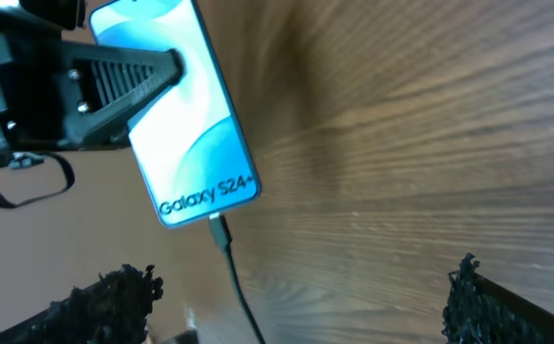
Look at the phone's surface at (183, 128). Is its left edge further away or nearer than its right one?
Further away.
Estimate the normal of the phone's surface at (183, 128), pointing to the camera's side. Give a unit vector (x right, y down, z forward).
x=-0.21, y=0.07, z=-0.97
